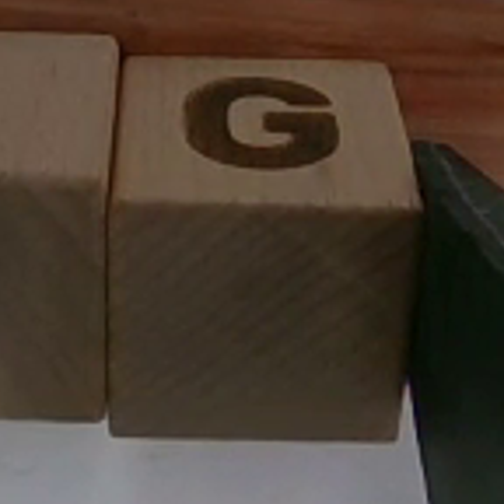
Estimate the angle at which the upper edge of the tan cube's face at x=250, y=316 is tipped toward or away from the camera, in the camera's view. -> 39° toward the camera.
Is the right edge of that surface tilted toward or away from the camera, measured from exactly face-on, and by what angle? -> 4° away from the camera.
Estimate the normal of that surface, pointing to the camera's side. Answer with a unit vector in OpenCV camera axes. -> [0.06, 0.59, -0.81]
